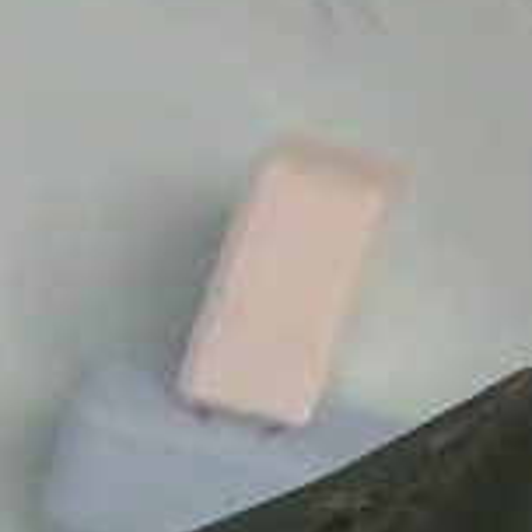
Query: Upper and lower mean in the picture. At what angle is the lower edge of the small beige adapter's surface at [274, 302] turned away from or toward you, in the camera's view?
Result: 8° away
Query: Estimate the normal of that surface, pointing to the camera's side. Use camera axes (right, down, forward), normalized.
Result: [-0.04, 0.11, -0.99]
